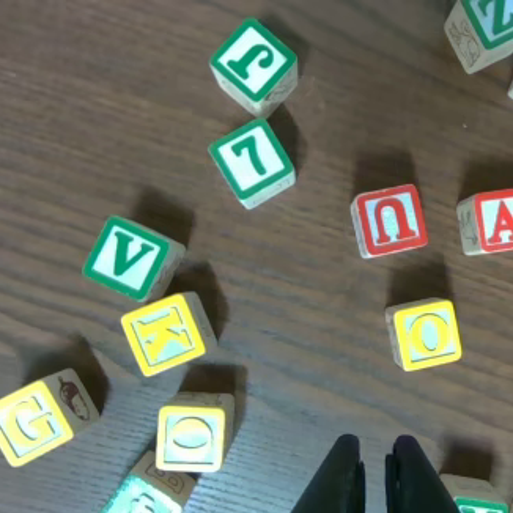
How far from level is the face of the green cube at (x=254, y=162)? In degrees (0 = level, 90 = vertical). 1°
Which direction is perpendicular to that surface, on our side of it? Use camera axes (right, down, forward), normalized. x=-0.11, y=-0.03, z=-0.99
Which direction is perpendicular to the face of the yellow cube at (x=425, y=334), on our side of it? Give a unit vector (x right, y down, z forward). x=-0.10, y=-0.05, z=-0.99
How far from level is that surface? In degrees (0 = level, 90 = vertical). 0°
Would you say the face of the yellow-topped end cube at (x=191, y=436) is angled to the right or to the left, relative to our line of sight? to the left
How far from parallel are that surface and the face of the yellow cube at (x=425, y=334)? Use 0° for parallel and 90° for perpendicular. 1°
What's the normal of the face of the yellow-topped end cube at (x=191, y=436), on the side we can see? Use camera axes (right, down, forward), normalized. x=-0.09, y=-0.06, z=-0.99
